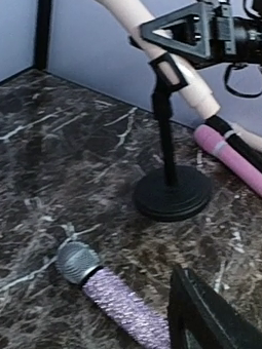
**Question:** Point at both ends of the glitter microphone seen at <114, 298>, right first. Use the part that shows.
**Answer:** <171, 346> and <60, 248>

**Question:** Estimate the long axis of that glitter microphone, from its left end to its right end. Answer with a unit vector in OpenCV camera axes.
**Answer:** (0.76, 0.58, -0.30)

